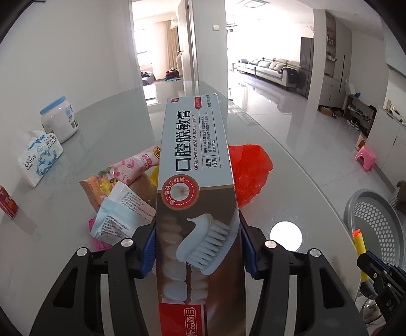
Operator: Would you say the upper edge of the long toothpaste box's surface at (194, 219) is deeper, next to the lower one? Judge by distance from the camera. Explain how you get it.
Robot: Normal (right, down, forward): [-0.07, -0.50, -0.86]
Result: yes
